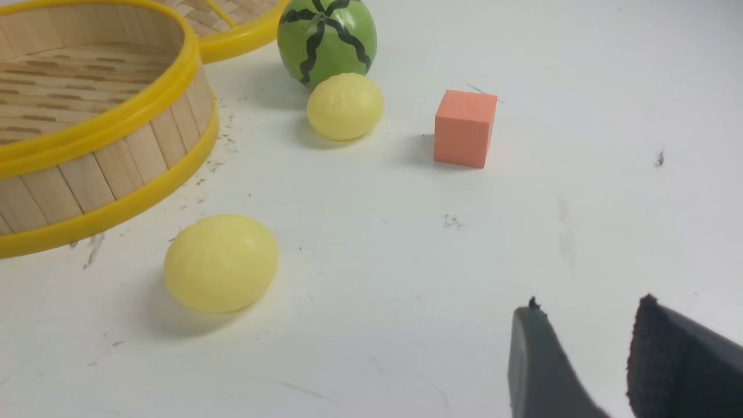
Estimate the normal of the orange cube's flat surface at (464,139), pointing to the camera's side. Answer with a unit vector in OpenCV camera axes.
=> (-0.28, 0.67, -0.69)
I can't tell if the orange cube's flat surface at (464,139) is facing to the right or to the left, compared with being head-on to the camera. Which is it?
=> Left.
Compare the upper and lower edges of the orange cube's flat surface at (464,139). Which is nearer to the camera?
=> Upper.
